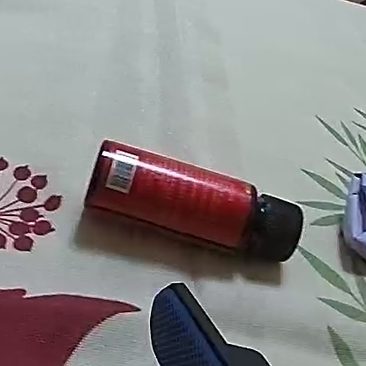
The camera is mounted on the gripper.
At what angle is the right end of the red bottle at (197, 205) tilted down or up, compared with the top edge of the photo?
19° down

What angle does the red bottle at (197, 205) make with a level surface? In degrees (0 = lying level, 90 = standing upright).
6°

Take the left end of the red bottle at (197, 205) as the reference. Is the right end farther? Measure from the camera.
yes

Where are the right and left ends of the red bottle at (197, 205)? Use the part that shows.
(299, 241) and (94, 169)

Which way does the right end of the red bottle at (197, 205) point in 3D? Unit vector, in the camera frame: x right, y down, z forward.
(0.93, 0.32, 0.16)

